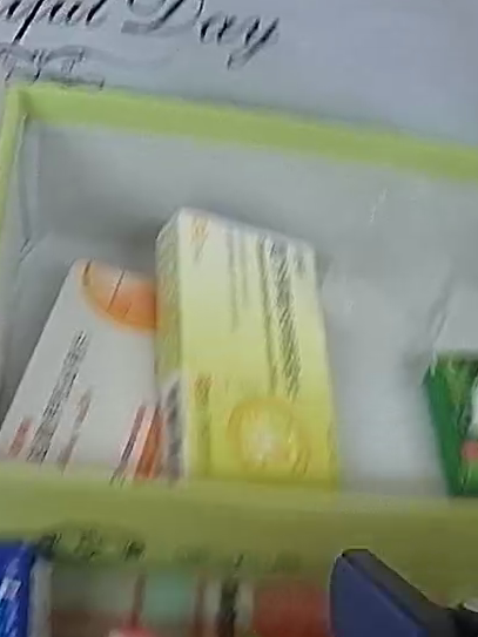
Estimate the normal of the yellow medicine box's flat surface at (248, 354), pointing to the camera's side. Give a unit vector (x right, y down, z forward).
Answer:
x=0.46, y=-0.48, z=-0.75
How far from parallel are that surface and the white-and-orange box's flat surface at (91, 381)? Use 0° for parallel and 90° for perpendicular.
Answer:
17 degrees
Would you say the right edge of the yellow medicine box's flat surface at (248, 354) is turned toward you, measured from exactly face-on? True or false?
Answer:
false
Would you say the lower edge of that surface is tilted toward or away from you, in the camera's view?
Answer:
toward
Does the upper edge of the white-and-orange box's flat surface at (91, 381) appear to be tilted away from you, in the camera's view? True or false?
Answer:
true
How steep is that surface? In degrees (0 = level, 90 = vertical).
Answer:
0 degrees
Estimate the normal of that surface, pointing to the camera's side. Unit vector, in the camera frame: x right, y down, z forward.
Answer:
x=0.19, y=-0.59, z=-0.79
